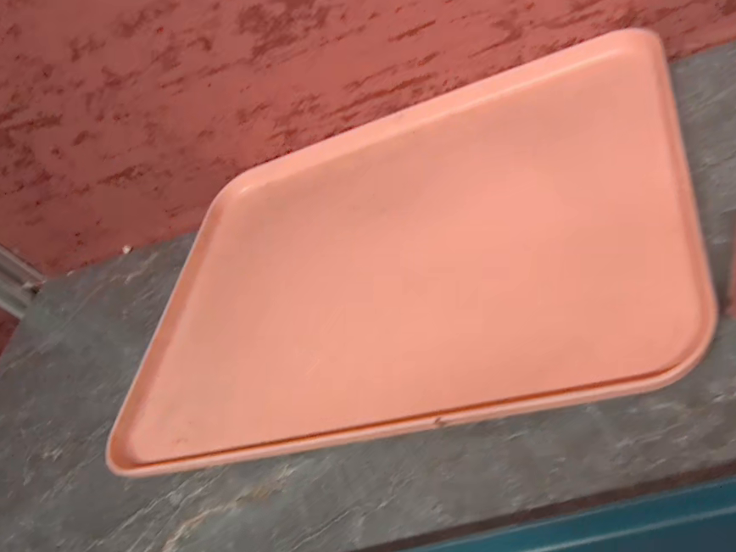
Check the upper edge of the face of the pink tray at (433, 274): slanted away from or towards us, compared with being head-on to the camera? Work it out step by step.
Normal (right, down, forward): x=-0.52, y=-0.62, z=-0.59
Result: away from us
